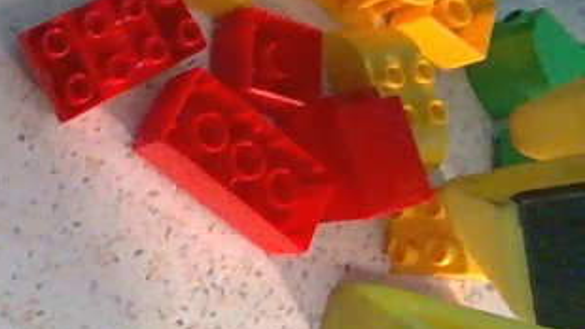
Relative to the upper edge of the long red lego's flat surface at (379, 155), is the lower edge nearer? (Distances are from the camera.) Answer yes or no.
Yes.
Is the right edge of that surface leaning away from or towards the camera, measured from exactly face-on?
Away.
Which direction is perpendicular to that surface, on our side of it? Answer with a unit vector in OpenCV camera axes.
(0.64, -0.15, -0.76)
